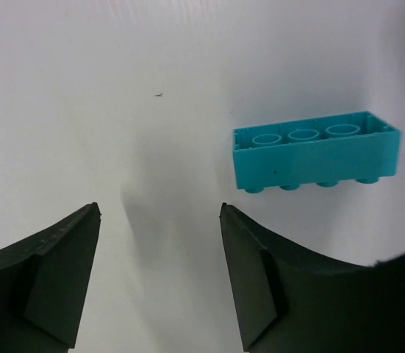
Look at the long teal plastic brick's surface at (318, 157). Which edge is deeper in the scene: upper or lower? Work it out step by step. Normal (right, down, forward): [-0.09, 0.42, -0.90]
Result: lower
